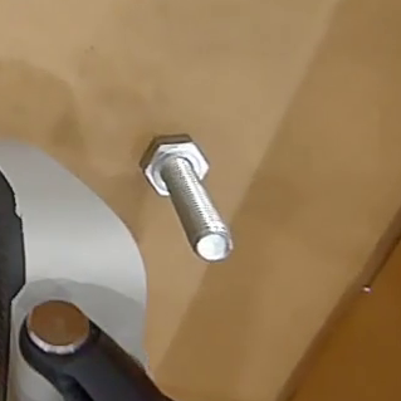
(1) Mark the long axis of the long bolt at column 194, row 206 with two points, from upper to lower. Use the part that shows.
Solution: column 168, row 155 and column 220, row 259
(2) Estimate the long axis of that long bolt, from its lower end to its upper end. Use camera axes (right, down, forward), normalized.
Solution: x=-0.25, y=-0.50, z=0.83
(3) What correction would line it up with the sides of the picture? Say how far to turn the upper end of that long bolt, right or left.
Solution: Turn it right by 26 degrees
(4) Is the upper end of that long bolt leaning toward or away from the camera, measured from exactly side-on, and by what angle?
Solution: Away by 56 degrees
